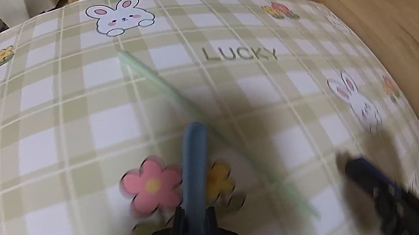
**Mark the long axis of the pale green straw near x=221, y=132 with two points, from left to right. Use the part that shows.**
x=118, y=52 and x=318, y=220

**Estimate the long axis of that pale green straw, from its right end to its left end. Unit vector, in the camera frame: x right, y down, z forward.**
x=-0.75, y=-0.62, z=0.23

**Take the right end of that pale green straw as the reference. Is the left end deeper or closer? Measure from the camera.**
deeper

